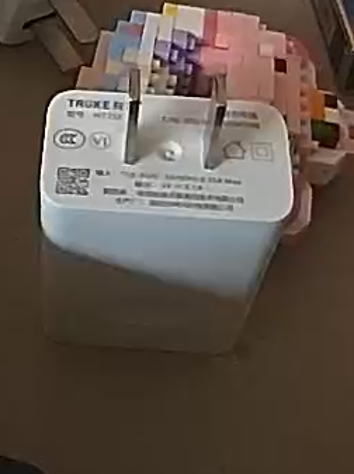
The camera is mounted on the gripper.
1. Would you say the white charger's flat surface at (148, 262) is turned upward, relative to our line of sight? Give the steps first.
Normal (right, down, forward): x=0.02, y=0.83, z=-0.55
Result: Nope.
